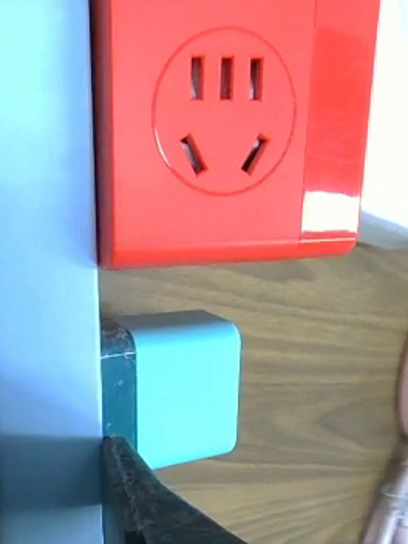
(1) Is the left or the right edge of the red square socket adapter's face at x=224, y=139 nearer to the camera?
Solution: the left edge
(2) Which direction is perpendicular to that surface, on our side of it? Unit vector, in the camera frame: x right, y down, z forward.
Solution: [0.42, 0.11, -0.90]
